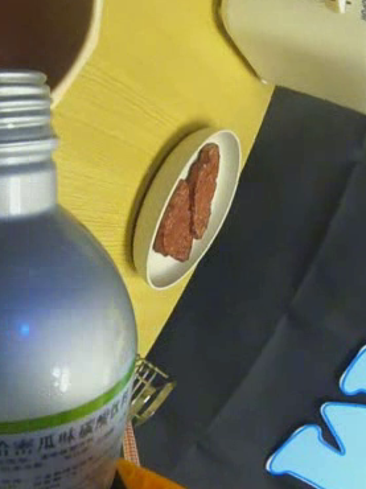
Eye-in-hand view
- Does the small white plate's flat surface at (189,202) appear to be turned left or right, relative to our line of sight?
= Right.
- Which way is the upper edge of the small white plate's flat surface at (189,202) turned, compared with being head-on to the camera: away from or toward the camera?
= Toward.
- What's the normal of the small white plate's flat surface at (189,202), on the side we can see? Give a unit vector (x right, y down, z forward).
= [0.85, 0.39, -0.35]
